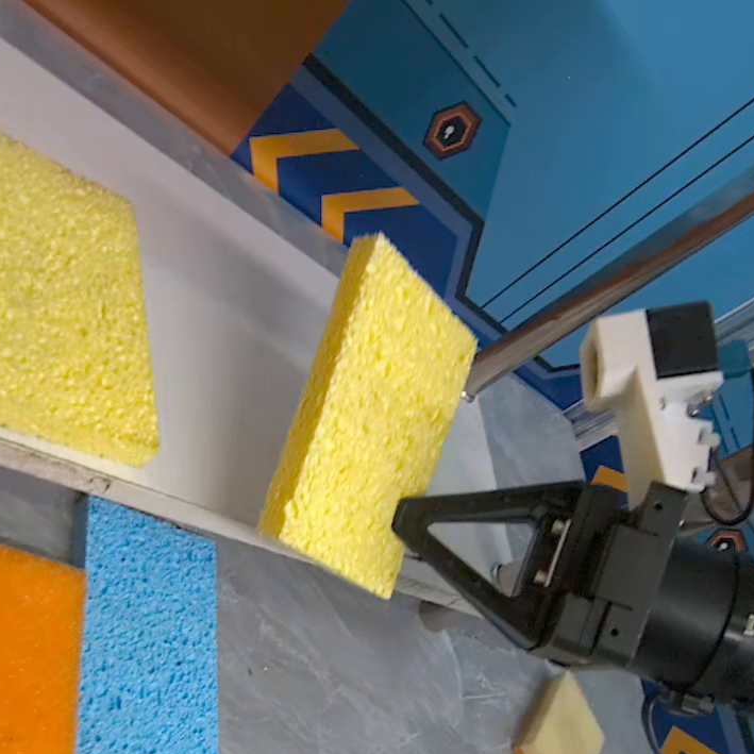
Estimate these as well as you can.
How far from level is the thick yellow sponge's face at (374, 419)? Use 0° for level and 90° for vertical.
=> 31°
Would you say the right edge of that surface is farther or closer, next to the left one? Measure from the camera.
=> farther
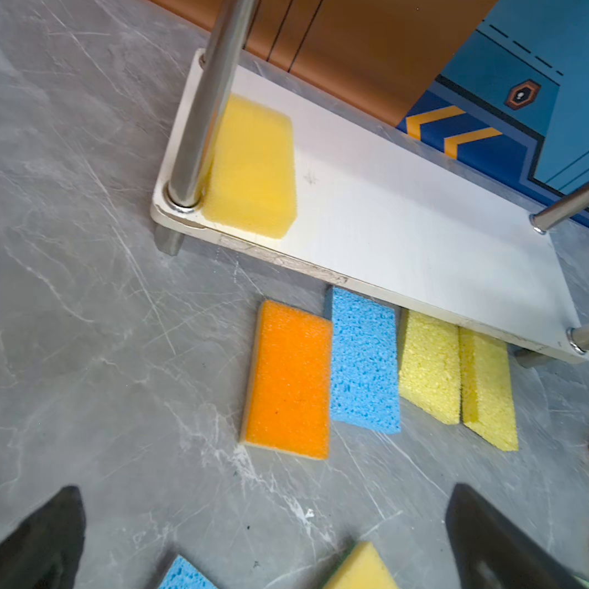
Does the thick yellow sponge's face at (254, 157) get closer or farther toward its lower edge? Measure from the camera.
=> closer
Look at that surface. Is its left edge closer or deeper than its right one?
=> closer
